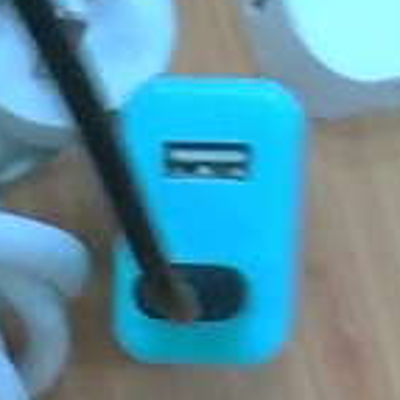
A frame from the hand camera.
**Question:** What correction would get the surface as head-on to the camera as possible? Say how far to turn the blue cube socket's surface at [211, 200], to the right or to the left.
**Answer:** Turn it to the left by 2 degrees.

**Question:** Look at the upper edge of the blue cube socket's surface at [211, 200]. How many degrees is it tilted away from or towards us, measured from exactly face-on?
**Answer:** Towards us by 7 degrees.

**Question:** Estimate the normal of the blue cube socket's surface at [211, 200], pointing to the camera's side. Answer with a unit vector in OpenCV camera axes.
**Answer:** x=0.02, y=0.13, z=-0.99

